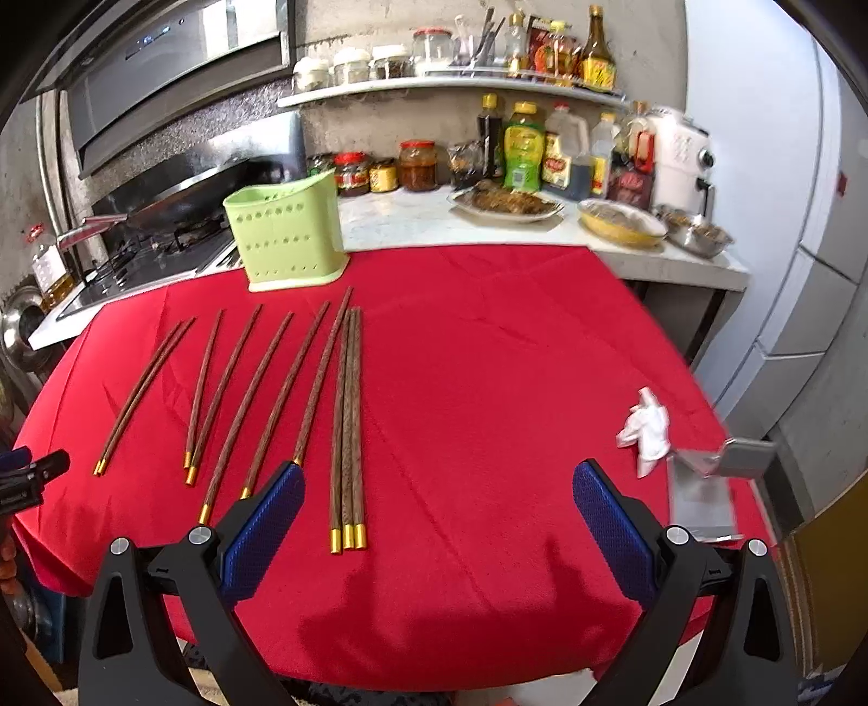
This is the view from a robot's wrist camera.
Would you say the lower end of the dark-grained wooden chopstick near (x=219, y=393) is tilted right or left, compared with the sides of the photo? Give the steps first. Ends: lower (x=189, y=486); upper (x=260, y=304)
Result: Left
